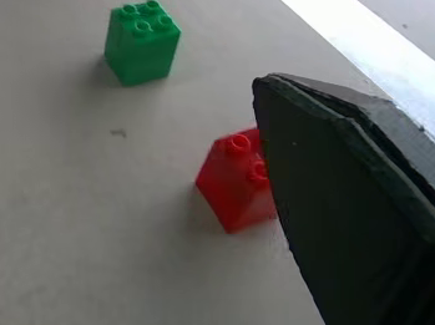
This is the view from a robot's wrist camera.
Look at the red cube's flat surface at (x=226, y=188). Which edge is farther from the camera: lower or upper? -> The lower edge
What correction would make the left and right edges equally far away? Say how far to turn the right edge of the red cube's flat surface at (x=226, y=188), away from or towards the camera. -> Turn it 52 deg away from the camera
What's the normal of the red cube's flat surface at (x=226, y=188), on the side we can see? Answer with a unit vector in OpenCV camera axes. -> x=-0.77, y=0.25, z=-0.59
